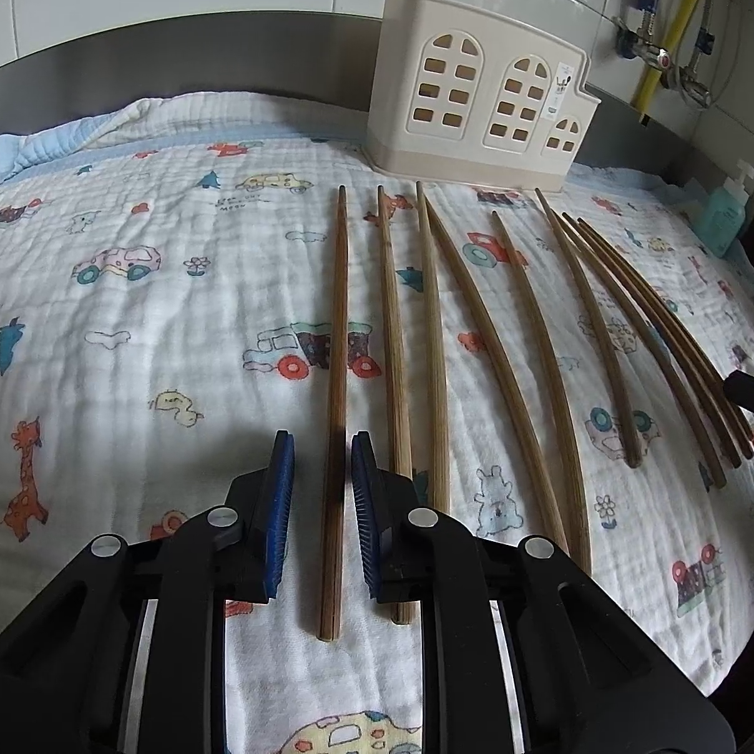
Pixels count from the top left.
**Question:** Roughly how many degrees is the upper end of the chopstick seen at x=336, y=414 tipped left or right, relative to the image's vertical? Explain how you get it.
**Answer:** Ends: upper x=342, y=185; lower x=326, y=640
Result: 2 deg right.

